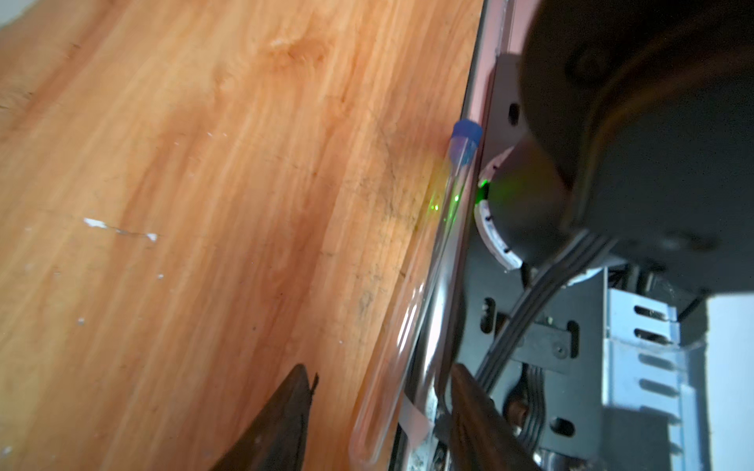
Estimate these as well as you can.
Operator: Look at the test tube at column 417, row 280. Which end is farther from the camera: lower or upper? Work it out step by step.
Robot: Ends: upper column 469, row 120; lower column 357, row 469
Axis, lower to upper (right, down, forward): x=0.36, y=-0.90, z=0.24
Result: upper
